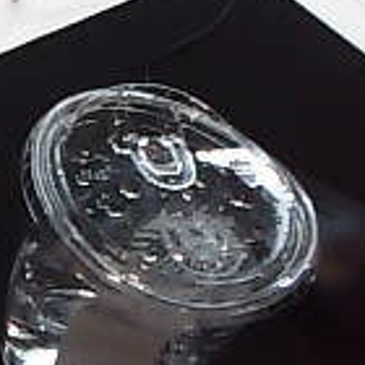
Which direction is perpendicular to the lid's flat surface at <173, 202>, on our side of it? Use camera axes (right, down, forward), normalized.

[0.37, -0.59, -0.72]

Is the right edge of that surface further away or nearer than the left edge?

Further away.

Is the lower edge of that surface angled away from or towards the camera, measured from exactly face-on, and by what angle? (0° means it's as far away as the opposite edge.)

38° towards.

